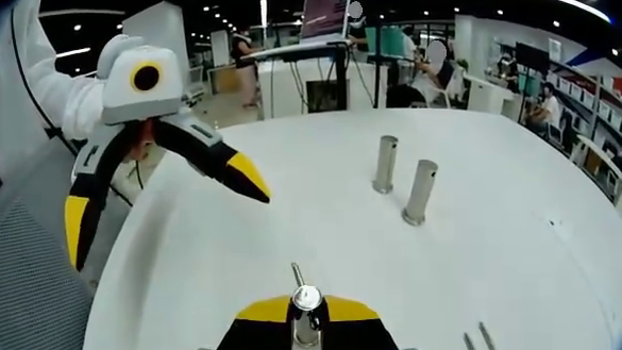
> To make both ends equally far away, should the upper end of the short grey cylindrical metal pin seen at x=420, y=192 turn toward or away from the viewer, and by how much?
Turn it 31° away from the viewer.
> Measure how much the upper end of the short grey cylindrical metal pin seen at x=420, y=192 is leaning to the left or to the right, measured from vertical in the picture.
16° to the right.
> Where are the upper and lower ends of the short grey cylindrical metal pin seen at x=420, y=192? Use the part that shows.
x=429, y=160 and x=410, y=224
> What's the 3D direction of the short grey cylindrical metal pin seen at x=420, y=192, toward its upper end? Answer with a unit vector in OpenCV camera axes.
x=-0.01, y=-0.87, z=-0.50
